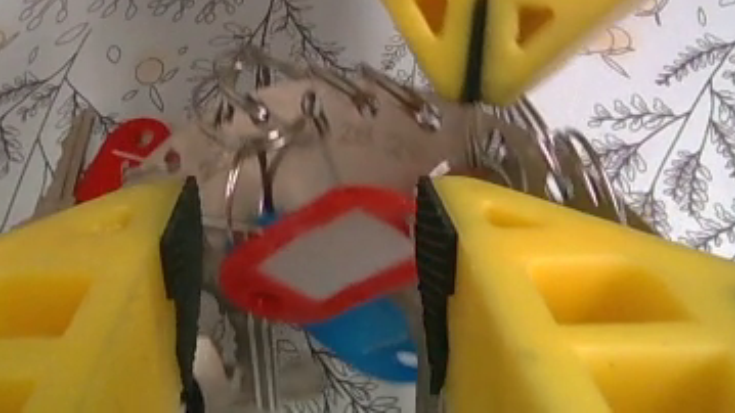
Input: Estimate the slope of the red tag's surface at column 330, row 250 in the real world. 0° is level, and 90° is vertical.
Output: 51 deg
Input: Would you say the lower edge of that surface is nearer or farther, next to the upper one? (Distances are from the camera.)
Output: farther
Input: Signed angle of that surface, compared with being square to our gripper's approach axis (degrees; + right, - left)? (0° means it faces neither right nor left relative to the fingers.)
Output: -4
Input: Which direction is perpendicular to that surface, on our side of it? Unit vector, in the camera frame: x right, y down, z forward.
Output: [0.01, 0.49, -0.87]
